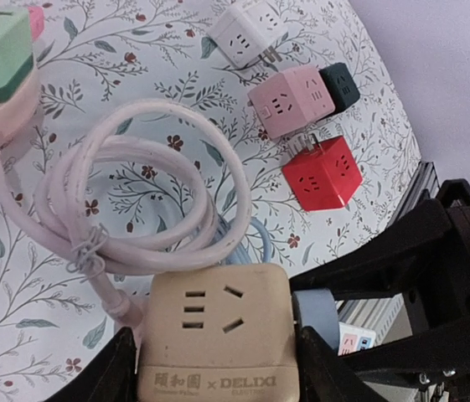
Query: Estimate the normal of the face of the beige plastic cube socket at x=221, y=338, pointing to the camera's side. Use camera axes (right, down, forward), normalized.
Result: [-0.08, -0.71, -0.70]
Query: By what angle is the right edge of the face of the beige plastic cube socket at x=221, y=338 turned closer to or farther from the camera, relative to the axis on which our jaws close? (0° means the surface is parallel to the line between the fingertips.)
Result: closer by 8°
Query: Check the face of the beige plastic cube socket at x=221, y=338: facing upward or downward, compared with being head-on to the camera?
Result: up
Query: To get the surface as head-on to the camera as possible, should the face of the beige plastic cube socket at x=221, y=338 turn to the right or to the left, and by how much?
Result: turn it right by 7°
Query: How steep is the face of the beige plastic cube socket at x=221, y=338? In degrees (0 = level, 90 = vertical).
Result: 53°
